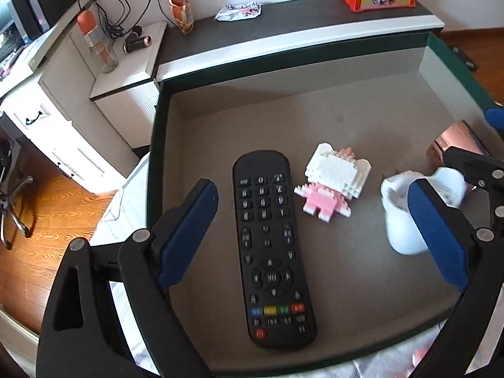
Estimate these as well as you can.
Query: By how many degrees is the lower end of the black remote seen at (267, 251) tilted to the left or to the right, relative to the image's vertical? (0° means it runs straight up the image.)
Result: To the right by 6°.
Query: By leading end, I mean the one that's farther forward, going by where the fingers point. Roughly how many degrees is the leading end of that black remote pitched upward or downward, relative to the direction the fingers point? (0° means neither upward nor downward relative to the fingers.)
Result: Upward by 37°.
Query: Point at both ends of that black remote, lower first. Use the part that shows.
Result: (281, 349) and (259, 150)
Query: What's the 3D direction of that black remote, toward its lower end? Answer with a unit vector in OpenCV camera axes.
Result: [0.04, 0.94, -0.35]
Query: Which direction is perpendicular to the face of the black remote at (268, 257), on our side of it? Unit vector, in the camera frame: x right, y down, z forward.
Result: [-0.21, -0.34, -0.92]
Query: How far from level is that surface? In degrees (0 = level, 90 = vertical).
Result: 3°.
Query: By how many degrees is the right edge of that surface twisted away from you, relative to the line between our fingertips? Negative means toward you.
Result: -1
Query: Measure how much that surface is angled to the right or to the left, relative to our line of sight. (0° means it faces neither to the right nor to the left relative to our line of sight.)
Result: To the left by 9°.
